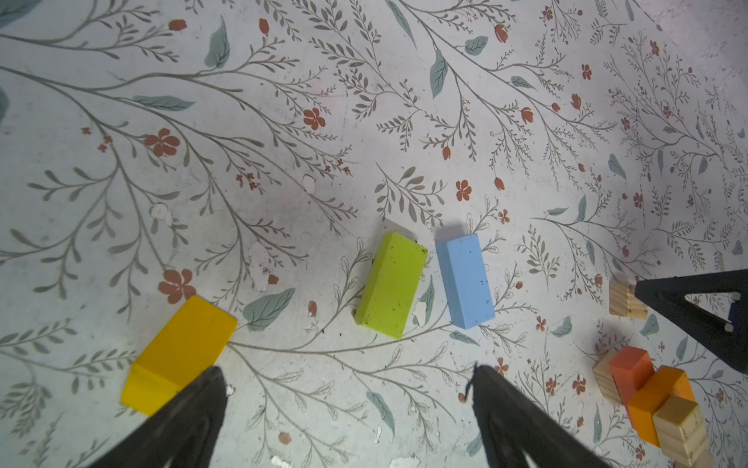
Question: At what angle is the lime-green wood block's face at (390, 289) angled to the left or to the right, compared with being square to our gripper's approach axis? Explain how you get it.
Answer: Normal (right, down, forward): [0.37, -0.09, -0.92]
Fingers: [-0.08, -0.46, 0.89]
Result: To the right by 20 deg.

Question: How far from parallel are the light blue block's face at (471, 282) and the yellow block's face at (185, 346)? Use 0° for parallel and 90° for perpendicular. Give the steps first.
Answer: Normal (right, down, forward): [0.36, -0.08, -0.93]
Other normal: [0.58, -0.67, -0.46]
Result: 46 deg.

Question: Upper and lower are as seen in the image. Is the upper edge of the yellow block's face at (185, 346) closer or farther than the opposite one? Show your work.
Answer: Normal (right, down, forward): [0.58, -0.67, -0.46]
Result: Farther.

